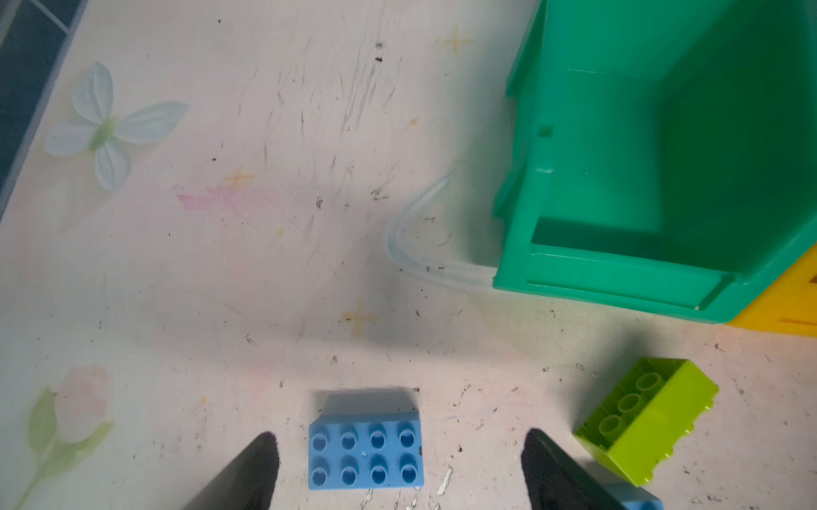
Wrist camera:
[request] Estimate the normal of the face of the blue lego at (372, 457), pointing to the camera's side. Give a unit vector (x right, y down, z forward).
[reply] (-0.03, -0.34, -0.94)
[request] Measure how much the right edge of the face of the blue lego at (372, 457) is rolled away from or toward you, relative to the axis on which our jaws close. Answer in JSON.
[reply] {"direction": "toward", "degrees": 5}
